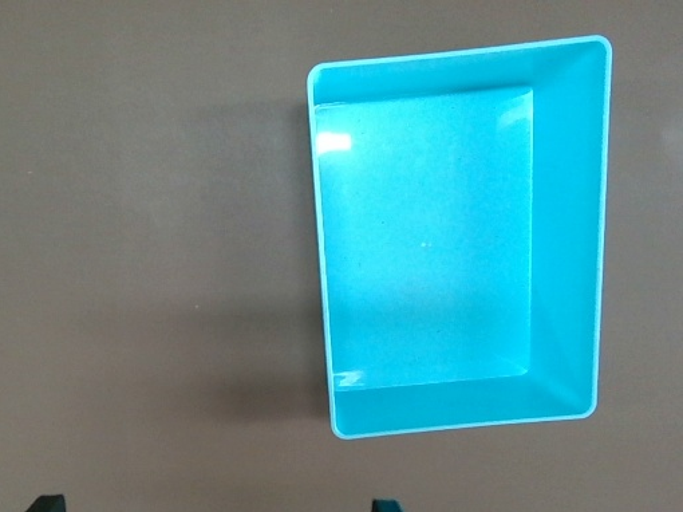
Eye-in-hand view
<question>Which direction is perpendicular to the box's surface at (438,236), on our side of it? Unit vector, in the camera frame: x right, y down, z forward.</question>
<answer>x=0.15, y=0.07, z=-0.99</answer>
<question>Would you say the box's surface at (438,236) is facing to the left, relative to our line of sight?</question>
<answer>No.</answer>
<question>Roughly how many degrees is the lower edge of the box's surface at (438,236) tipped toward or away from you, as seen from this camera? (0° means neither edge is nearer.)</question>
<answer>2 degrees away.</answer>
